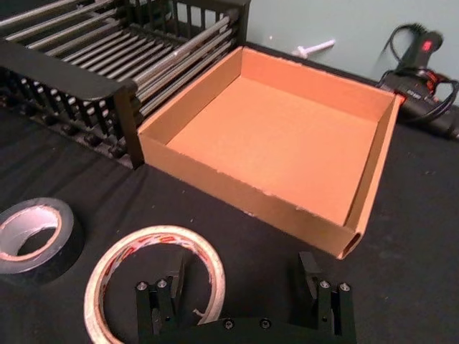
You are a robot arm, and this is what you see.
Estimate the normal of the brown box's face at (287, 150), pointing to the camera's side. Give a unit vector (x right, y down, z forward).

x=0.04, y=-0.66, z=-0.75

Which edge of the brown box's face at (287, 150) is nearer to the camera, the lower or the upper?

Lower.

